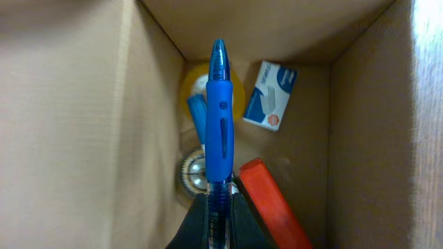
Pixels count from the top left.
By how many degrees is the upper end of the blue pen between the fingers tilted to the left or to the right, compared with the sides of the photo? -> 0°
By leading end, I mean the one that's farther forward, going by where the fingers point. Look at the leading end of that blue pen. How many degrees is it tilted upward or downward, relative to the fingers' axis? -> 62° upward
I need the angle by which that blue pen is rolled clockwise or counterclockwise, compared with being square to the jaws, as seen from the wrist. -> 1° counterclockwise
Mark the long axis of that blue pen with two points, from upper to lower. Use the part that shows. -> (219, 39) and (219, 248)
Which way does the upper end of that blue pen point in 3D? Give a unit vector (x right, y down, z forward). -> x=0.00, y=-1.00, z=0.03
